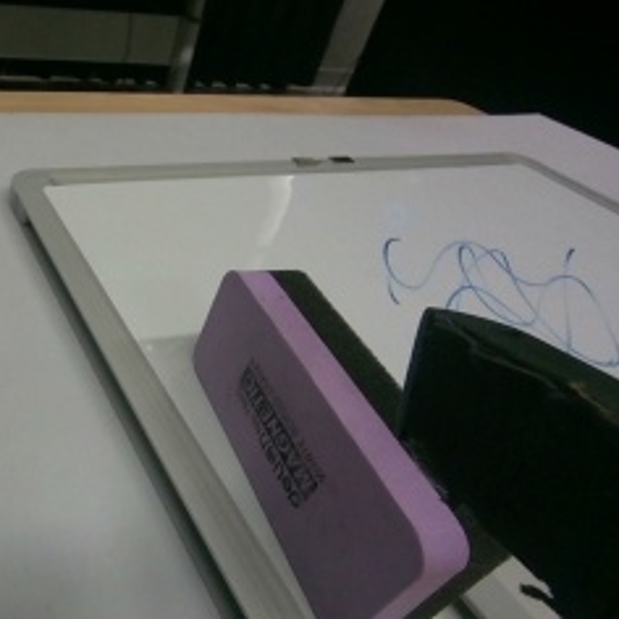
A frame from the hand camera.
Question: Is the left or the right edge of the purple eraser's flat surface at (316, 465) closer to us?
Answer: right

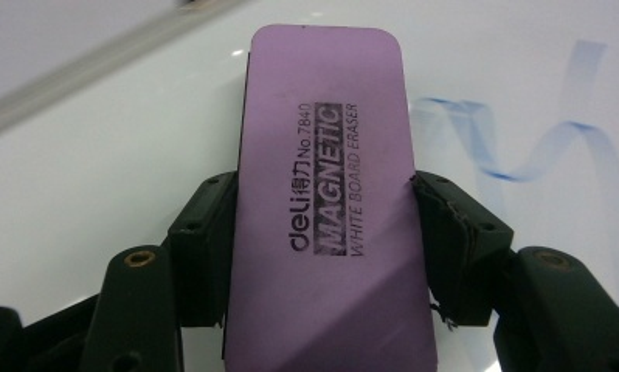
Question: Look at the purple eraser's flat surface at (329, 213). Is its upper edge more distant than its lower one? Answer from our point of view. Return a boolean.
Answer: true

